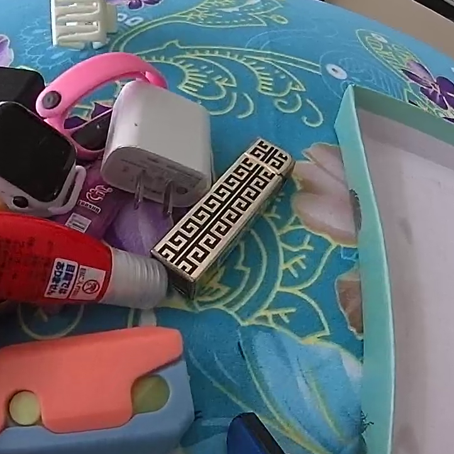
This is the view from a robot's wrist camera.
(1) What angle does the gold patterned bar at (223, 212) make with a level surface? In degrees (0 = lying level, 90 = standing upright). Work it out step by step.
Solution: Ends: upper (278, 144); lower (166, 280)
Axis, lower to upper (right, down, forward): x=0.53, y=-0.65, z=0.55
Up: x=0.20, y=-0.56, z=-0.80
Result: 2 degrees
